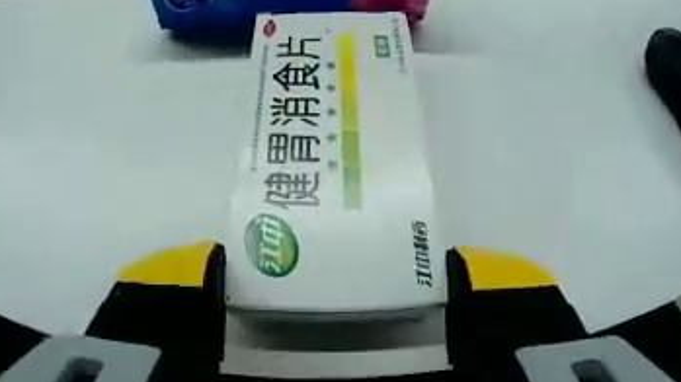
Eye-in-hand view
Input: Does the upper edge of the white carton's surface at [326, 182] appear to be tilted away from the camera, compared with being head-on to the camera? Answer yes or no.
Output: yes
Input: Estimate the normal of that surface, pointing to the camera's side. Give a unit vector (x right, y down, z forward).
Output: [0.01, -0.40, -0.92]
